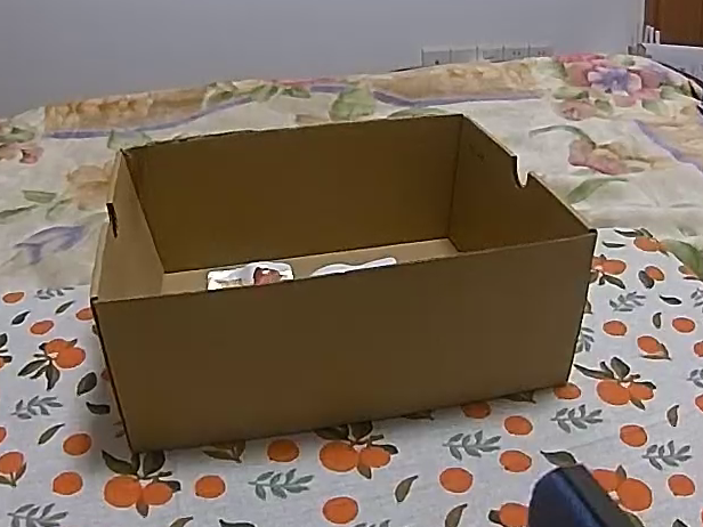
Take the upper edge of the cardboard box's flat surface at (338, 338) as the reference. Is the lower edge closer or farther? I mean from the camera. Farther
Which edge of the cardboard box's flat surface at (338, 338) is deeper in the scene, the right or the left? The right edge
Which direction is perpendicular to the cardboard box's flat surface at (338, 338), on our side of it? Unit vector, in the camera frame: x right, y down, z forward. [0.23, 0.53, -0.81]
